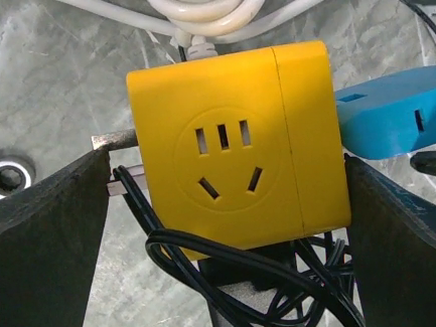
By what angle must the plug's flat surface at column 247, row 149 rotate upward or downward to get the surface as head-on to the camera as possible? turn it up by 10°
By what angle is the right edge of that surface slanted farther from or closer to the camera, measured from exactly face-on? farther by 5°
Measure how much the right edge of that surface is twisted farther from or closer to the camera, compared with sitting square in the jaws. farther by 5°
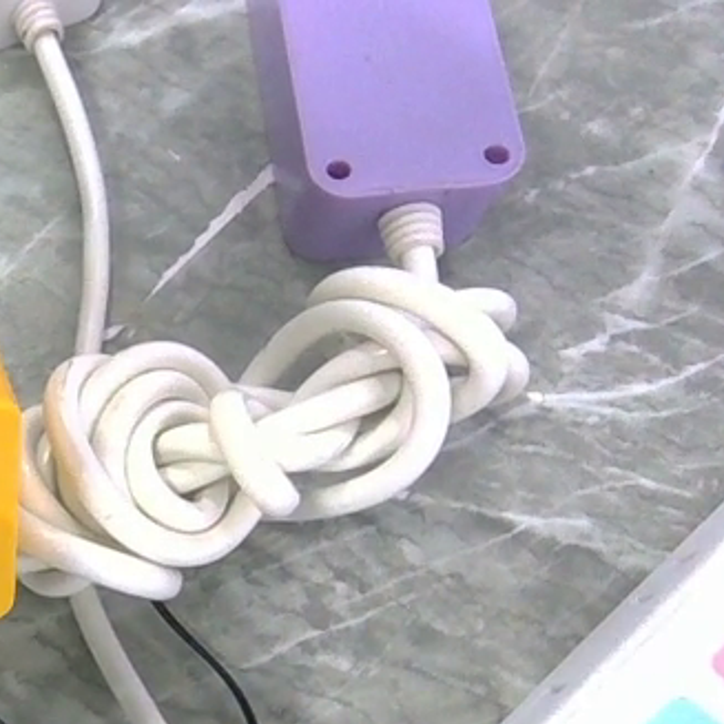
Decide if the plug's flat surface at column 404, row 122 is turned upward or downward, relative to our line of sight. up
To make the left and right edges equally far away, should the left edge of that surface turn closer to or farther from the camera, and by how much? turn it farther from the camera by 18°
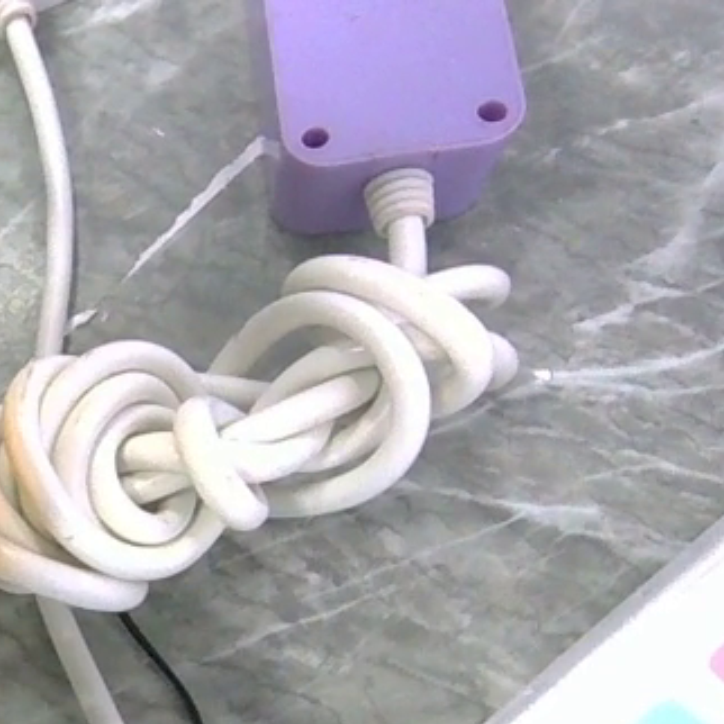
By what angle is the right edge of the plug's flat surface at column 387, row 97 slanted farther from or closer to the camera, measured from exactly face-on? farther by 8°
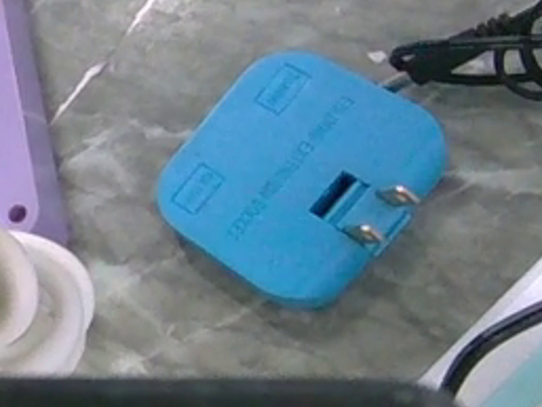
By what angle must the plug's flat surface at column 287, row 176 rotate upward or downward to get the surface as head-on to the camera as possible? turn it down by 18°
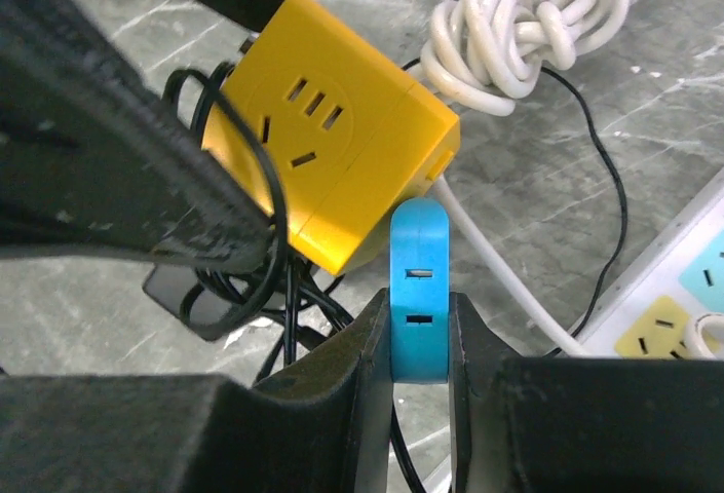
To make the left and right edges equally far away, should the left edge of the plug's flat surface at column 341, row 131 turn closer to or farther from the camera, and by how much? turn it closer to the camera by 14°
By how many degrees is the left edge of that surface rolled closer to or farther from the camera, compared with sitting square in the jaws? farther by 1°
